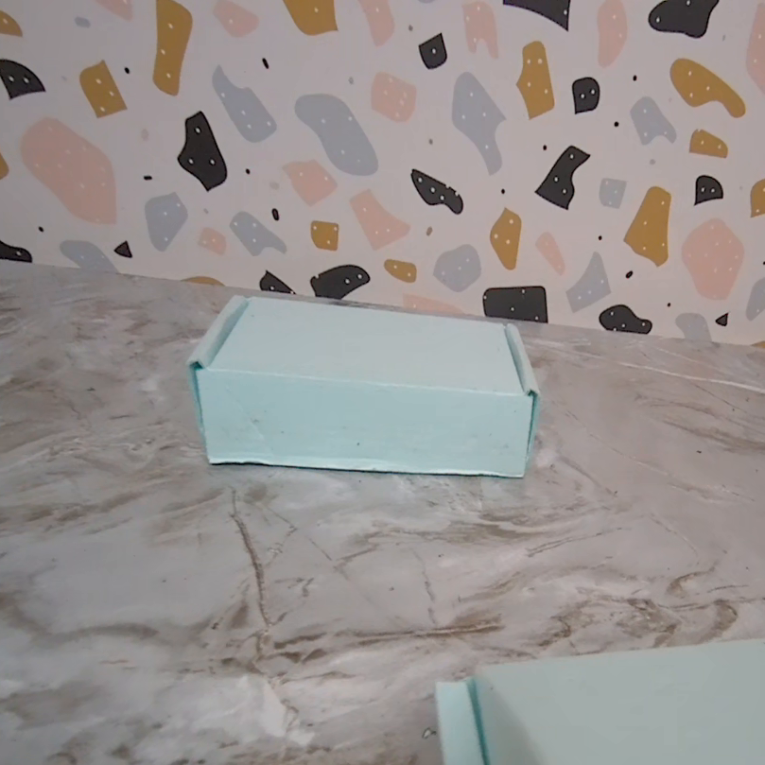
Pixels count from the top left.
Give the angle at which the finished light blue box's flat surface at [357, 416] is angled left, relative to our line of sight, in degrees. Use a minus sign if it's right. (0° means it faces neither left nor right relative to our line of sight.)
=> 5
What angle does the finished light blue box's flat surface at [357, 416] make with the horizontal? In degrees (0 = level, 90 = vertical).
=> 83 deg
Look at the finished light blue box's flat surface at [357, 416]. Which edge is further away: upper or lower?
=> lower
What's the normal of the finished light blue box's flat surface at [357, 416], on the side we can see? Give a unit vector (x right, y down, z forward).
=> [-0.05, 0.25, -0.97]
